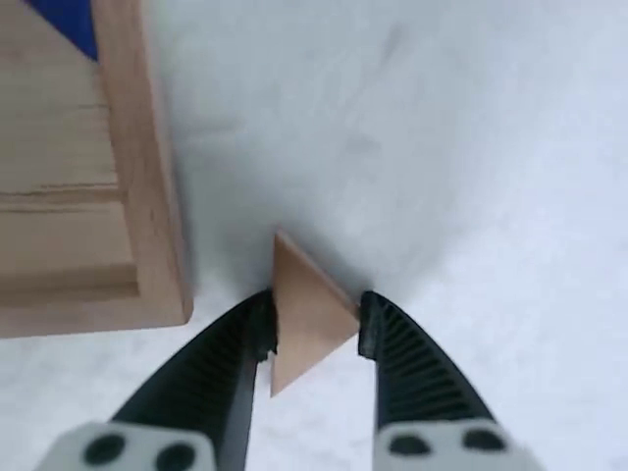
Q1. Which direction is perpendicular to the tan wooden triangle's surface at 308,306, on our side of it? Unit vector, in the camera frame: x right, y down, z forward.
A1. x=-0.01, y=0.31, z=-0.95

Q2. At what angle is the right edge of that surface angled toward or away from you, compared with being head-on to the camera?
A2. 2° toward.

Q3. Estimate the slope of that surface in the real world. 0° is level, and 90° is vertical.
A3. 3°.

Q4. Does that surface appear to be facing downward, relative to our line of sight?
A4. Yes.

